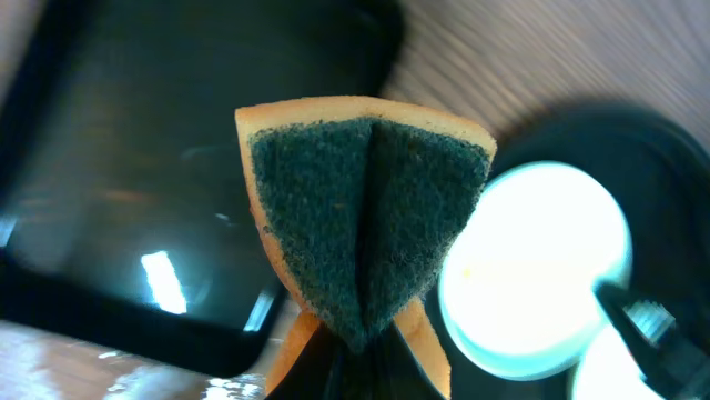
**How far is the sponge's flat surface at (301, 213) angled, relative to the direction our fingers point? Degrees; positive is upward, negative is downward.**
20

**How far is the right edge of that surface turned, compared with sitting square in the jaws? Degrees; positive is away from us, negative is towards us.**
6

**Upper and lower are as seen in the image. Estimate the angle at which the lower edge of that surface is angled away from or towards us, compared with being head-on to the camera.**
8 degrees away.

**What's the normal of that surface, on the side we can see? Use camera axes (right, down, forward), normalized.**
[0.09, 0.10, -0.99]

